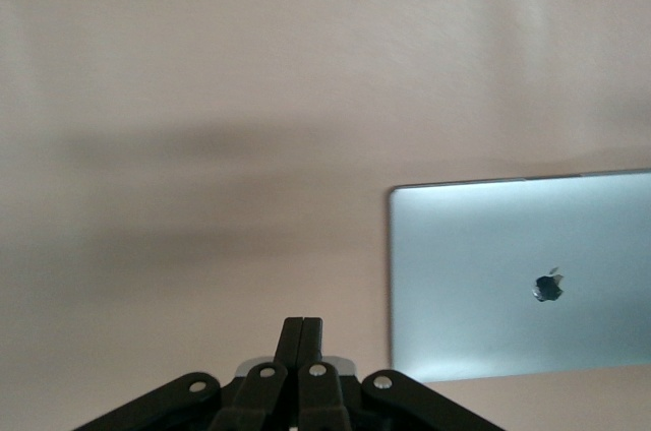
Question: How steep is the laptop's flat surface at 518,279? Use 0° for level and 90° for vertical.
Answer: 1 degree.

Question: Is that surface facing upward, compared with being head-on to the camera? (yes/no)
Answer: No.

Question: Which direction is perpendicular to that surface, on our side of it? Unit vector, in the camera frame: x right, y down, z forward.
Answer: x=0.04, y=0.32, z=-0.95

